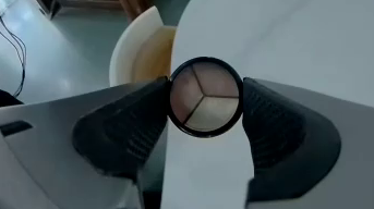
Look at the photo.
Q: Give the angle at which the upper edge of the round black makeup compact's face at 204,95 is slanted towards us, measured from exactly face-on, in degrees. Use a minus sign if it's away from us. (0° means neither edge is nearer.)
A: 0
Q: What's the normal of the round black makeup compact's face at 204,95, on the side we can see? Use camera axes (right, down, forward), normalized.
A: (-0.03, 0.04, -1.00)
